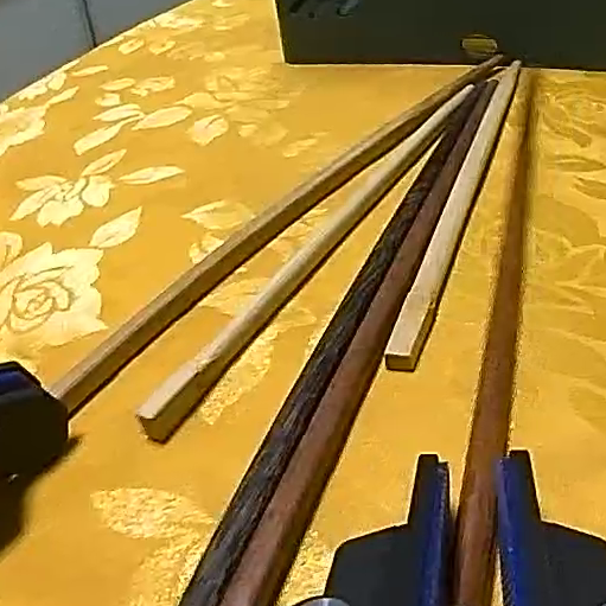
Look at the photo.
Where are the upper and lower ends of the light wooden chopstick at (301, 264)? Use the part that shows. (463, 99) and (148, 436)
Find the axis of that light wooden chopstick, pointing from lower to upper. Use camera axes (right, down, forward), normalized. x=0.51, y=-0.58, z=0.64
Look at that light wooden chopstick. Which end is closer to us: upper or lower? The lower end
